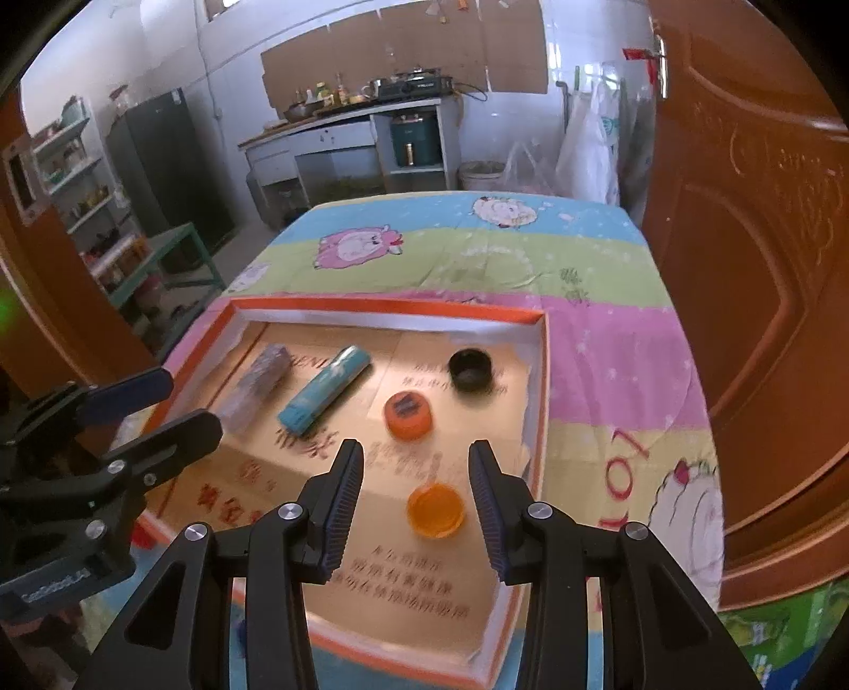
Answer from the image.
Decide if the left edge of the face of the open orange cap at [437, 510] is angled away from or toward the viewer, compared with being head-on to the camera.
away
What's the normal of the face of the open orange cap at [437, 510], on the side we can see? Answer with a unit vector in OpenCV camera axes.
x=-0.31, y=-0.45, z=-0.84
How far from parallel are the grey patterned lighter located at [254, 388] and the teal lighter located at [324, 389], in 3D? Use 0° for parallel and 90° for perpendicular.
12 degrees
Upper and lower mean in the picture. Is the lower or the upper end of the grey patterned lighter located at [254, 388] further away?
upper
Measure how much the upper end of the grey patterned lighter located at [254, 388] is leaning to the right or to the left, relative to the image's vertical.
right by 37 degrees
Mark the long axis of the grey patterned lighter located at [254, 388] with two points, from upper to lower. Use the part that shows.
[286, 347] and [224, 430]
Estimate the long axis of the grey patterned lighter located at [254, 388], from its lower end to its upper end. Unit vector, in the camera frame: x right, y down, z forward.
x=0.36, y=-0.69, z=0.63
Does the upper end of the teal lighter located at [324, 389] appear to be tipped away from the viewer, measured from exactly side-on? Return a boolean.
true
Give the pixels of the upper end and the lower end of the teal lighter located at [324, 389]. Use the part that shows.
[364, 348] and [285, 430]
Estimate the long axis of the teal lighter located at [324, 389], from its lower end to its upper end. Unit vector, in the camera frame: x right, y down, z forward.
x=0.54, y=-0.62, z=0.56
